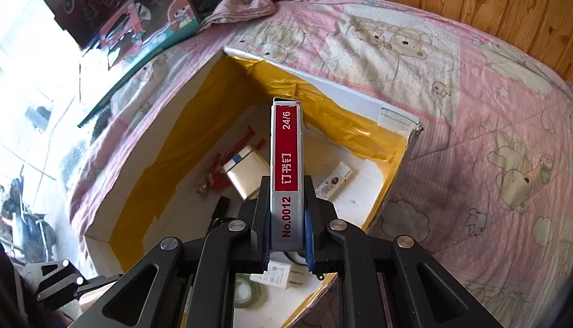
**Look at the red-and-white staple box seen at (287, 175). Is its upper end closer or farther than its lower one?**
Farther

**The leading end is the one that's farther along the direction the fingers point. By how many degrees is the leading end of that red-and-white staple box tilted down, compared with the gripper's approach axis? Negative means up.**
-52

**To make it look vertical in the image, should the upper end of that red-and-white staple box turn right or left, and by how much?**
0°

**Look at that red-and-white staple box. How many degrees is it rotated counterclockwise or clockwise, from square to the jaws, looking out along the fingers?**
0°

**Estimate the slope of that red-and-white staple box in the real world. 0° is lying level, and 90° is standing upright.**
8°

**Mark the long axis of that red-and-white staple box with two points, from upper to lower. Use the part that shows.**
(286, 97) and (287, 252)

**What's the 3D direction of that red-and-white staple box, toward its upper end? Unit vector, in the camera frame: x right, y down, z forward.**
x=0.00, y=-0.98, z=0.22

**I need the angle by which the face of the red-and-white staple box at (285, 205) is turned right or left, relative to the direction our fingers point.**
Right by 6°

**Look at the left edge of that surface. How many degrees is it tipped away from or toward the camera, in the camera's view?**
Toward by 5°

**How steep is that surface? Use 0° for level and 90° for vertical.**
22°

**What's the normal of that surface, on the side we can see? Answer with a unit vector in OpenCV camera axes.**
x=0.10, y=-0.18, z=-0.98

